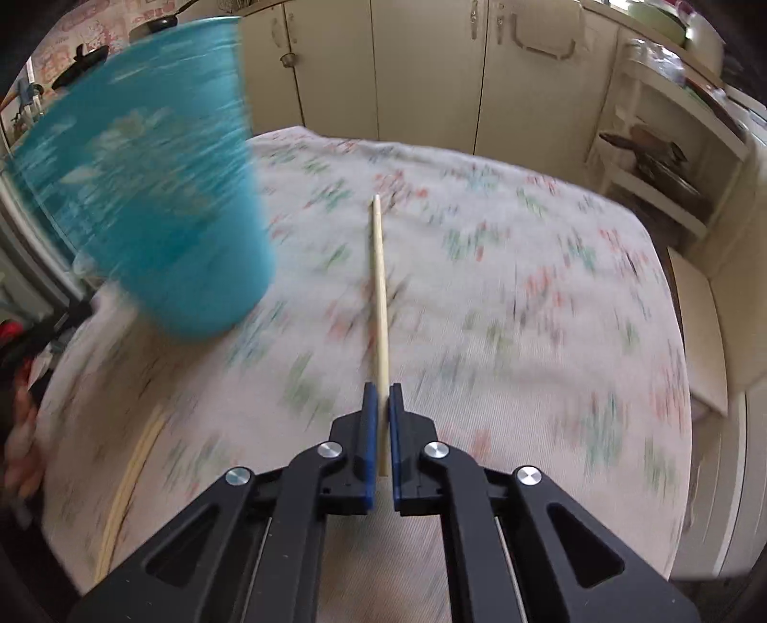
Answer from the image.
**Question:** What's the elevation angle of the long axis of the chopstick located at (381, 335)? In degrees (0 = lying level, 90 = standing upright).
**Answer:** 2°.

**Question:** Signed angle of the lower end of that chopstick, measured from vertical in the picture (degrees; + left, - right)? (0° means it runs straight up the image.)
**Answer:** -2

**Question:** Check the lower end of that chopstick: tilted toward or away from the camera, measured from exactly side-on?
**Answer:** Toward.

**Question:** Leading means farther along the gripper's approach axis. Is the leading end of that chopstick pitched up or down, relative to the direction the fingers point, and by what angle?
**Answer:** 42° up.

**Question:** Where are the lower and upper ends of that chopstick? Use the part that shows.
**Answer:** (386, 476) and (377, 194)

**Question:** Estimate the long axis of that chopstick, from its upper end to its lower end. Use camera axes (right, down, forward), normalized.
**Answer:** [0.03, 0.82, -0.57]

